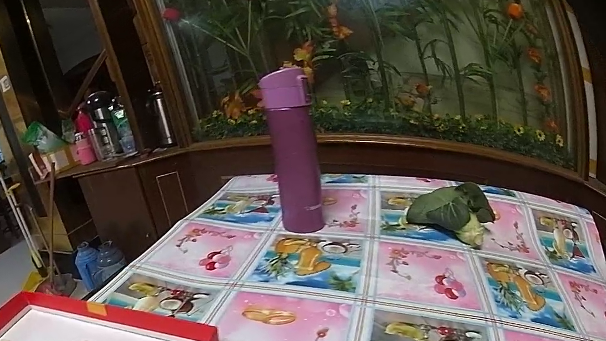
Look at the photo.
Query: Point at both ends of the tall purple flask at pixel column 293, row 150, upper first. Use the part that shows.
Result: column 278, row 68 and column 302, row 233
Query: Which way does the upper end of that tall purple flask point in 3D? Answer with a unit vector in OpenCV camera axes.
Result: (-0.07, -0.96, -0.28)
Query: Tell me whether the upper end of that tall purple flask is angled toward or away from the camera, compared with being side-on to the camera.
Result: toward
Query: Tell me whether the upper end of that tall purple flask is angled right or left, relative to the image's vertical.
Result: left
